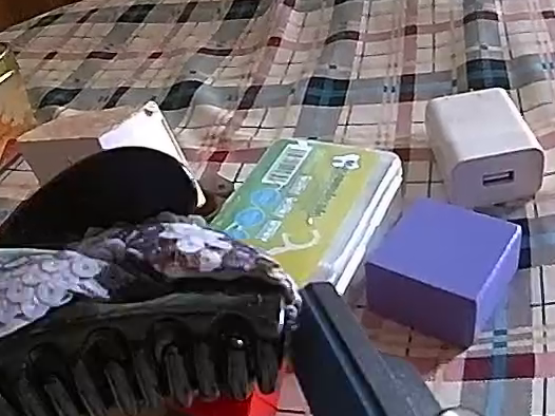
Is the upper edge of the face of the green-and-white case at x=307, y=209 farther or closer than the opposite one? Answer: farther
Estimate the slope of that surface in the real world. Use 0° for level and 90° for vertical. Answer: 6 degrees
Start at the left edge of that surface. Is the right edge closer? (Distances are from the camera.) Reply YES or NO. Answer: YES
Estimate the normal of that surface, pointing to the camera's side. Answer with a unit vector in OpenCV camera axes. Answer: (-0.14, -0.76, -0.63)
